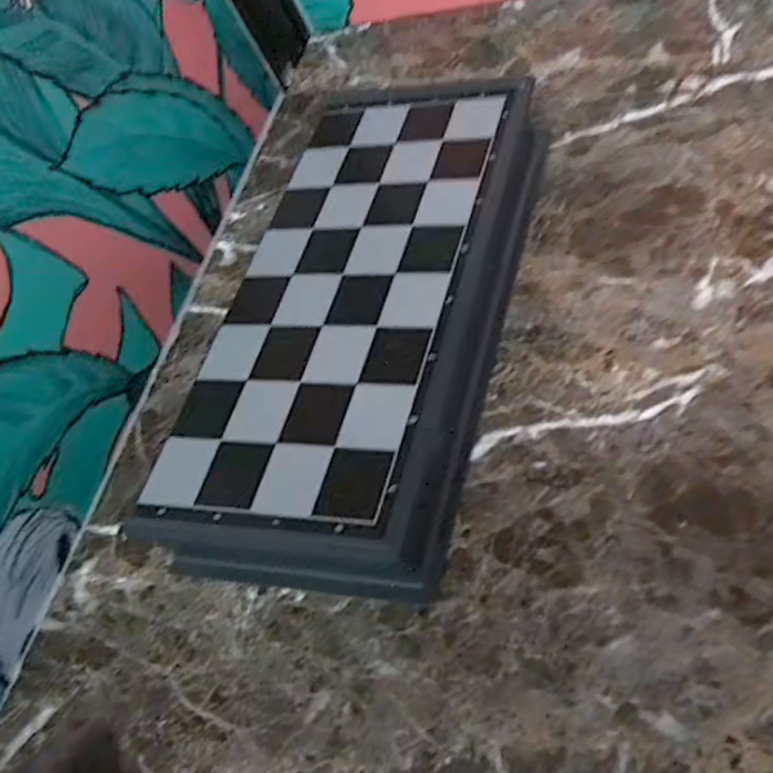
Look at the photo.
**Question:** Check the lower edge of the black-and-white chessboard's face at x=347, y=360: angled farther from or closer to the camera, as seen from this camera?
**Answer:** closer

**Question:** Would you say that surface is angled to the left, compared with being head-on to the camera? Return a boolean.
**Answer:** true

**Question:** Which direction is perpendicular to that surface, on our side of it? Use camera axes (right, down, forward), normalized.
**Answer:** [-0.38, -0.55, -0.75]

